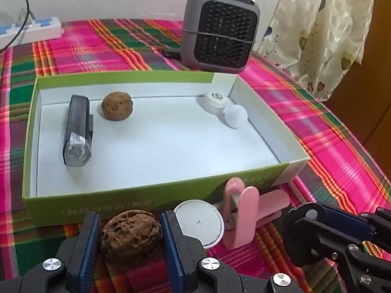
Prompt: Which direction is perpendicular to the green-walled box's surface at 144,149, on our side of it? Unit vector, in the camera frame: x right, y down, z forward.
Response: (0.29, -0.70, -0.65)

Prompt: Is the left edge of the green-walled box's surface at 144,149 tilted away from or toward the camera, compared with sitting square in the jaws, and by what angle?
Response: toward by 5°

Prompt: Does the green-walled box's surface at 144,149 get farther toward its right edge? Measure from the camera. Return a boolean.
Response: true

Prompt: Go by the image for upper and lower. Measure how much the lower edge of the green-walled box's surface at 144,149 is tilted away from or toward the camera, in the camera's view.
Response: toward by 44°

